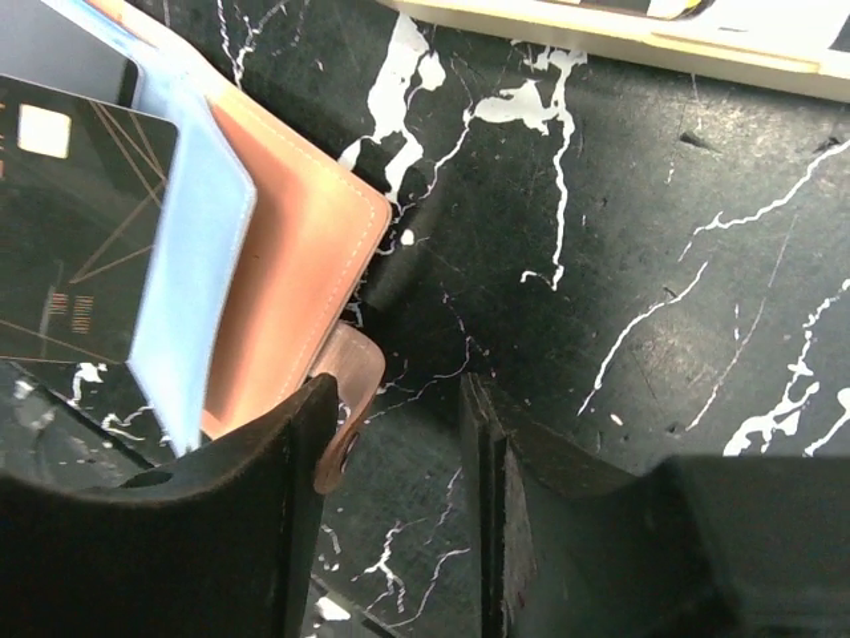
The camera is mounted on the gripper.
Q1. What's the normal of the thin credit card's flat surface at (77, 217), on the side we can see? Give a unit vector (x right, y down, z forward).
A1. [0.45, 0.63, -0.63]

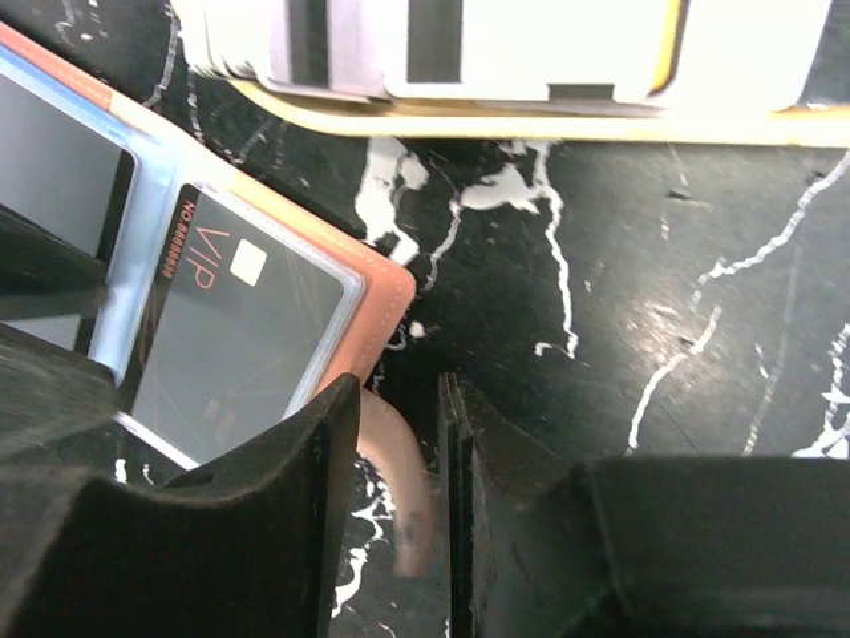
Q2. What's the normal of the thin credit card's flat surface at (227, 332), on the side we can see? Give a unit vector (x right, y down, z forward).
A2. [-0.23, 0.34, -0.91]

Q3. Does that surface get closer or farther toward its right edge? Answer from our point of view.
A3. Closer

